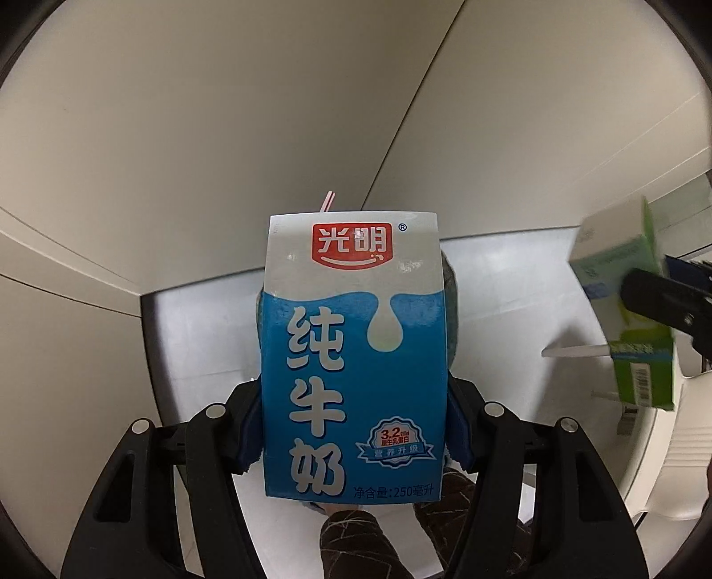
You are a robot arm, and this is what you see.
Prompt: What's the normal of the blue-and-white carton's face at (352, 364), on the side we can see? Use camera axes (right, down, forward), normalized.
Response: x=-0.02, y=-0.25, z=-0.97

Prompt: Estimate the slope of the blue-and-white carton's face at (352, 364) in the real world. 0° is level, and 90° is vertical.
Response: 14 degrees

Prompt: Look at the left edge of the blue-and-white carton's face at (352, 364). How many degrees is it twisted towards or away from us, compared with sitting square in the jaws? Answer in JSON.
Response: {"direction": "away", "degrees": 2}

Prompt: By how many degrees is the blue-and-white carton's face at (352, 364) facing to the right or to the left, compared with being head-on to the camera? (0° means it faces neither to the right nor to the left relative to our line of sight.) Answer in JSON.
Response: {"direction": "left", "degrees": 2}

